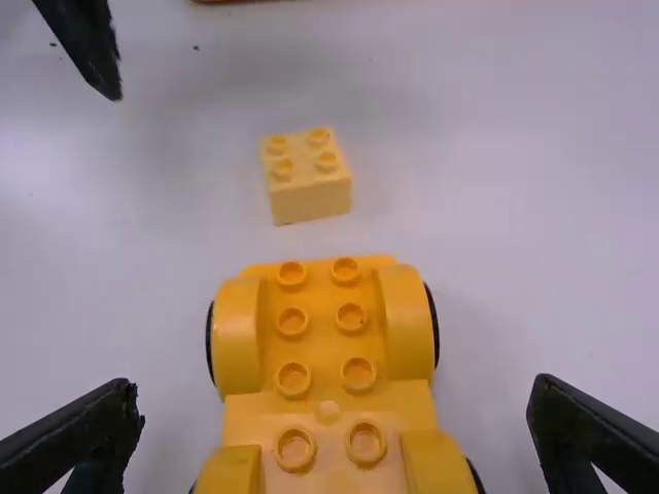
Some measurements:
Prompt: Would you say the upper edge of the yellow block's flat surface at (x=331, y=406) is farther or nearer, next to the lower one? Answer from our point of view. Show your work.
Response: Normal (right, down, forward): (-0.02, -0.67, -0.74)
Result: farther

